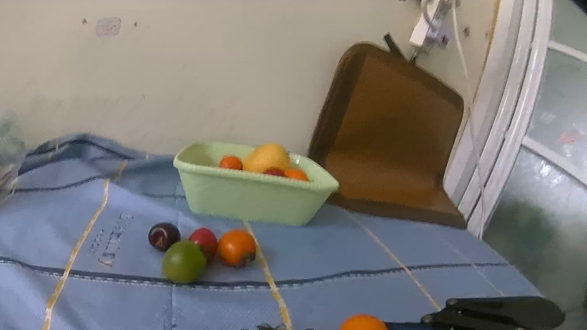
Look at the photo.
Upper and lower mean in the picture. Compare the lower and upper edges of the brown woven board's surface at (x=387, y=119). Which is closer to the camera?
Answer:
The upper edge
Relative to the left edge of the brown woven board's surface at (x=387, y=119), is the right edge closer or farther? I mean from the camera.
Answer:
Farther
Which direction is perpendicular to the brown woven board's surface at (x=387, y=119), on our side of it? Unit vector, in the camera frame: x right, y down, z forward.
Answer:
(0.40, 0.36, -0.84)
